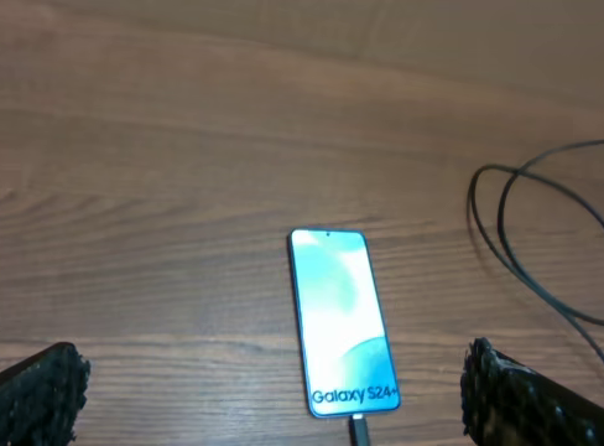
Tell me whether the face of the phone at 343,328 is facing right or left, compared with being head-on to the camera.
right
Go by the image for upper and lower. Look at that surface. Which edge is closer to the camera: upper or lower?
lower
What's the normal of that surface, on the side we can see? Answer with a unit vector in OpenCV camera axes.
x=0.28, y=-0.50, z=-0.82
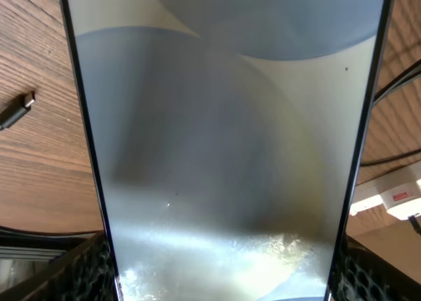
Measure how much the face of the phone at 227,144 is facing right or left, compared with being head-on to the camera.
left by 4 deg
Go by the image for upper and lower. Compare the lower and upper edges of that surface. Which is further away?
lower
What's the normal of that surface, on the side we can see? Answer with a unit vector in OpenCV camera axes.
x=-0.13, y=0.35, z=-0.93
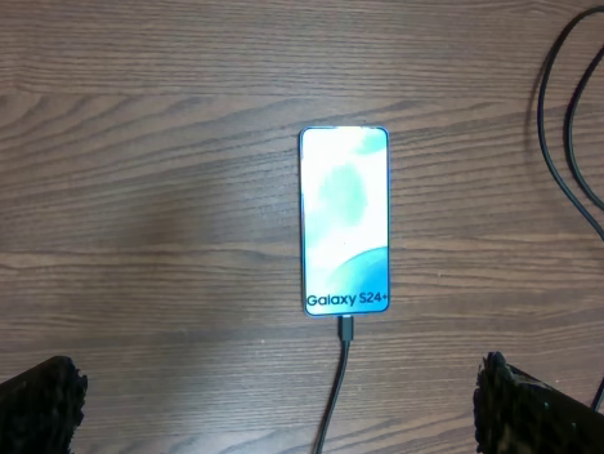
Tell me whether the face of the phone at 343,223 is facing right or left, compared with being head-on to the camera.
right
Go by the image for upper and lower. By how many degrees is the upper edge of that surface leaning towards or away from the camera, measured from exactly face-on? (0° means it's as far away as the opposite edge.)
towards by 3 deg
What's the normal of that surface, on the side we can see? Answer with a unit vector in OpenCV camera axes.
x=0.15, y=0.07, z=-0.99
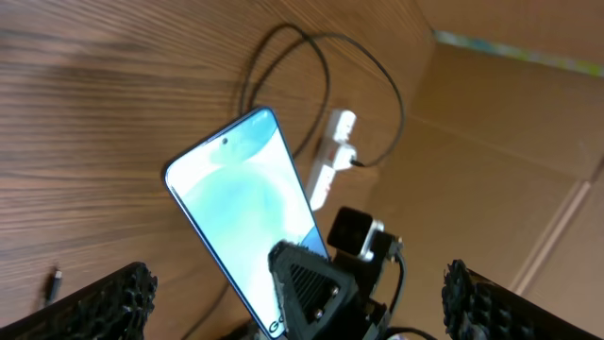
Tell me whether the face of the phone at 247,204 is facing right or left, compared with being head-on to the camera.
right
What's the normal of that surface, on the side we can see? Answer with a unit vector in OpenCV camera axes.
x=0.68, y=0.19, z=-0.71
